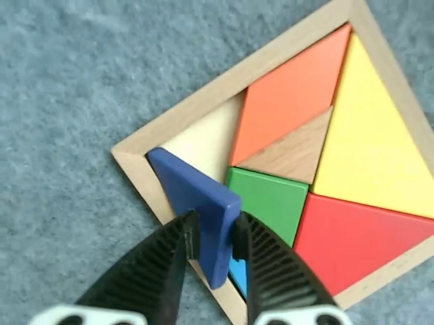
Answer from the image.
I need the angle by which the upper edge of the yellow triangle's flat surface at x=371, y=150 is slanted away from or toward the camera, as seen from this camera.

6° toward.

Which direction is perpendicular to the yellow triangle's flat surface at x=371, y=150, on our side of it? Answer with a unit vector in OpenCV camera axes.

[0.05, 0.13, -0.99]

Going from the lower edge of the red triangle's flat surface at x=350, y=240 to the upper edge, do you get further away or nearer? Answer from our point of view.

Nearer.

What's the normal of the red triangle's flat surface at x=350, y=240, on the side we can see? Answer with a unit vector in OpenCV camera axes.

[0.06, 0.15, -0.99]

